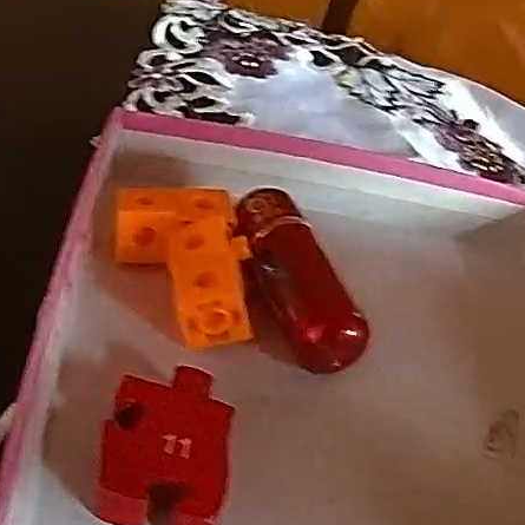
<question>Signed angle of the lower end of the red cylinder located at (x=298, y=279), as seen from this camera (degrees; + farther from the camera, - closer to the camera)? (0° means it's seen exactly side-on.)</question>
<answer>-35</answer>
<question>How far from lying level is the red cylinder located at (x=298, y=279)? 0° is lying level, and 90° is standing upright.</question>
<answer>7 deg</answer>
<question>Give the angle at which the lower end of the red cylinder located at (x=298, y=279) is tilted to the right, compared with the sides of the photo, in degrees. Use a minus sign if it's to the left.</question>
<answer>25</answer>
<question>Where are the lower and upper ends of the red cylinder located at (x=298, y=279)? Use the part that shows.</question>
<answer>(x=341, y=369) and (x=255, y=189)</answer>
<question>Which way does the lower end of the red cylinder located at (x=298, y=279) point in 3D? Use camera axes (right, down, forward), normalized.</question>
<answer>(0.33, 0.73, -0.60)</answer>
